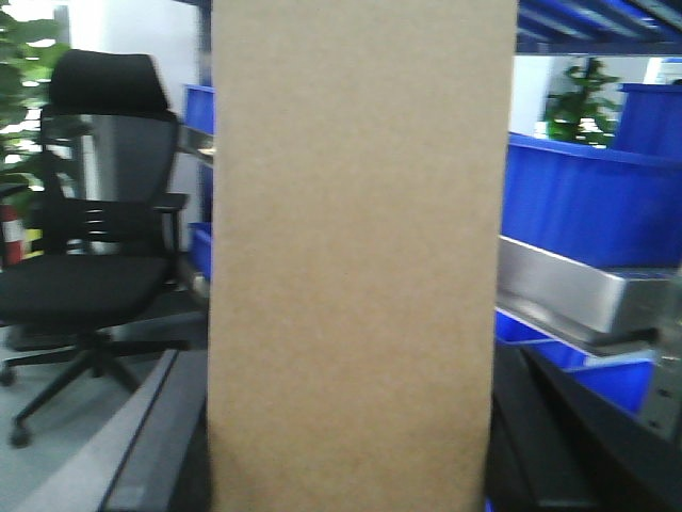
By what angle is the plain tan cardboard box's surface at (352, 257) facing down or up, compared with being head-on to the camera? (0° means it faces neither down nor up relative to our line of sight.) 5 deg down
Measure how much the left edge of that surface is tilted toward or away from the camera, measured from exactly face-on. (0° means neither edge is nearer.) 3 deg toward
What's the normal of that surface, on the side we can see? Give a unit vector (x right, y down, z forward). x=0.02, y=0.09, z=-1.00
